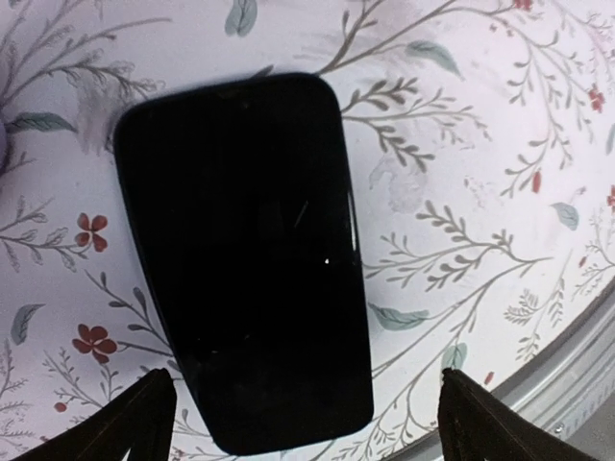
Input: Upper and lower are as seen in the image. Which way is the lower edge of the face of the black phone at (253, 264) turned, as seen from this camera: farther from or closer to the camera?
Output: Farther.
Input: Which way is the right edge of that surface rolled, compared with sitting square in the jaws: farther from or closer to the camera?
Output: Farther.
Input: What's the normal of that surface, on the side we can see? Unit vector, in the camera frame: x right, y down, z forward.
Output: [0.18, 0.22, -0.96]
